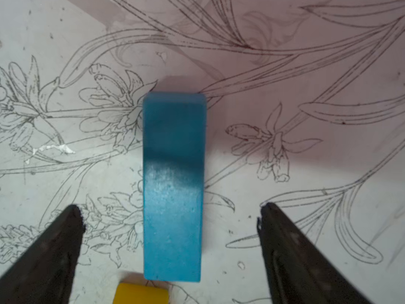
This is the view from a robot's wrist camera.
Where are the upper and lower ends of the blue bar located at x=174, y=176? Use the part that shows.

x=177, y=93 and x=170, y=281

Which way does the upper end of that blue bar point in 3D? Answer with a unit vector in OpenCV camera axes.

x=0.07, y=-0.91, z=-0.42

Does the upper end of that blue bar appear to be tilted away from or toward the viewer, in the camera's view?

toward

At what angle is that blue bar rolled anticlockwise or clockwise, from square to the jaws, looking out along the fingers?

clockwise by 2°

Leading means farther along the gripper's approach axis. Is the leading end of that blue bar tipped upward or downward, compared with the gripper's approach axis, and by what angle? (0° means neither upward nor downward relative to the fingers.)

up by 73°

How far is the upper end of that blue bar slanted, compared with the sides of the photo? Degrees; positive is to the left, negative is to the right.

-2

